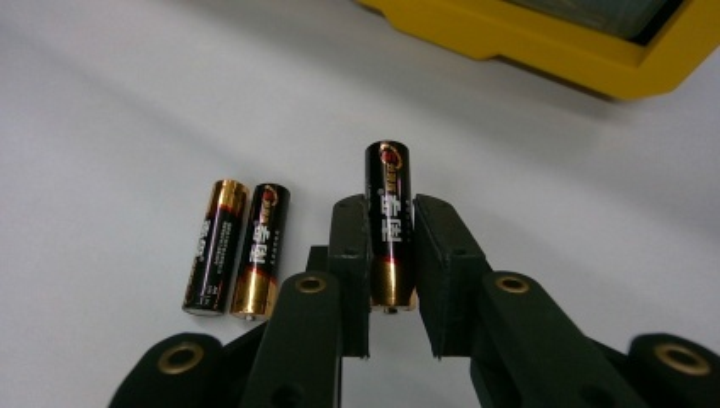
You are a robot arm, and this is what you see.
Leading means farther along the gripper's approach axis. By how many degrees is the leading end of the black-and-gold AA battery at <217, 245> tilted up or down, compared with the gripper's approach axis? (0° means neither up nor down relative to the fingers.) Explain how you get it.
Ends: upper <232, 180>; lower <202, 315>
Axis, lower to upper (right, down, forward): [0.06, -0.91, 0.41]
Fingers: [-0.01, -0.30, 0.96]
Result: Up by 48 degrees
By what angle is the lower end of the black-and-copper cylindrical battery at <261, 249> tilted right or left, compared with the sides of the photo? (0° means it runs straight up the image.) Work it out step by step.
Ends: lower <252, 317>; upper <270, 183>
Result: Left by 8 degrees
